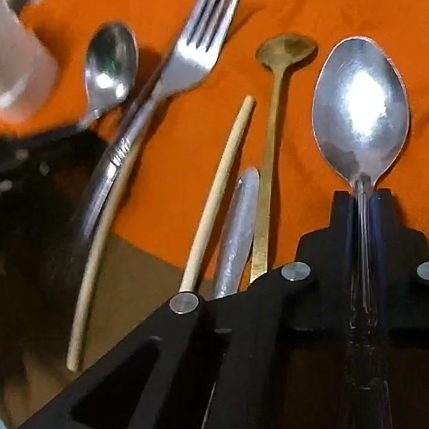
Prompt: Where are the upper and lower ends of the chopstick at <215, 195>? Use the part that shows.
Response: <250, 96> and <186, 294>

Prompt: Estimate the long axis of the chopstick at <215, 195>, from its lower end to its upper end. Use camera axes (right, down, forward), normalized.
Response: [0.31, -0.93, 0.21]

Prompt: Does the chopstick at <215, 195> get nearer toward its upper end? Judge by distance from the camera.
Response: No

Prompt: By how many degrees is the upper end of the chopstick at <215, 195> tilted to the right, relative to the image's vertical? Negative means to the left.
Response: 18

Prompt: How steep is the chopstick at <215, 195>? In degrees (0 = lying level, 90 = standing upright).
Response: 4 degrees

